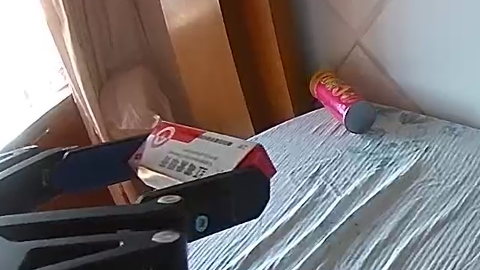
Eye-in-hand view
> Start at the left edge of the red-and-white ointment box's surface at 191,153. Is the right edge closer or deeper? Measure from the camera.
closer
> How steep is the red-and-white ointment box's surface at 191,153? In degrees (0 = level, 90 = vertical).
15 deg
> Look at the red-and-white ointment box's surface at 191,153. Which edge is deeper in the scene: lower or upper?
the upper edge
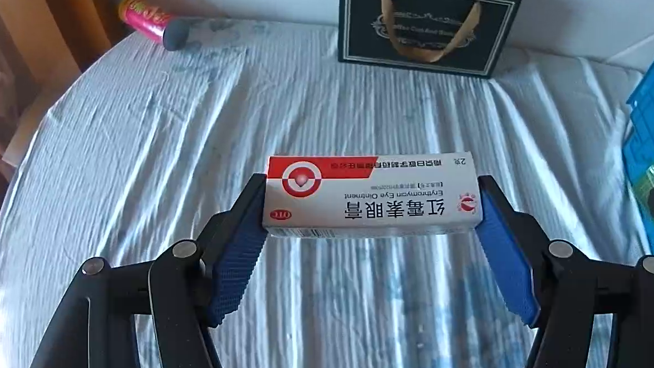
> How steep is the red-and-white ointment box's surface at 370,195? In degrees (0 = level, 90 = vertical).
9 deg
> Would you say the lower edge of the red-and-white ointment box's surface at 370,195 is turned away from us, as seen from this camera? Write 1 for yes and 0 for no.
0
